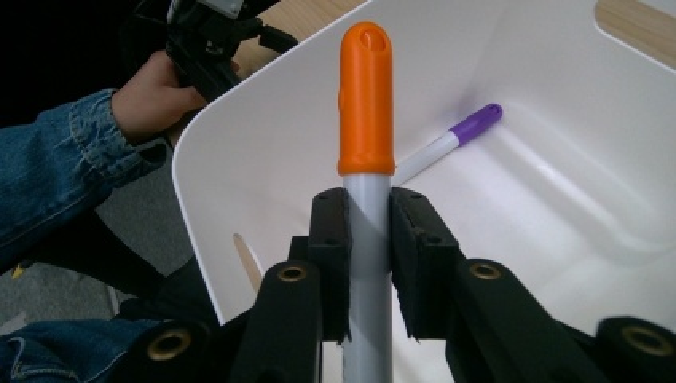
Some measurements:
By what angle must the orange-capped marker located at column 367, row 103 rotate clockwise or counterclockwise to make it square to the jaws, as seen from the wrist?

Turn it counterclockwise by 3°.

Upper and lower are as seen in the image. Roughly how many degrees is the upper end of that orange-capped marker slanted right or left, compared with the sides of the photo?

Right by 3°.

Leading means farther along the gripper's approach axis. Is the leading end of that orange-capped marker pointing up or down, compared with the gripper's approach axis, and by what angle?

Up by 70°.

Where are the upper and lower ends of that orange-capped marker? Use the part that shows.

column 371, row 23 and column 363, row 175

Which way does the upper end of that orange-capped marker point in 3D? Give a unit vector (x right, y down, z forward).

[0.06, -1.00, 0.03]

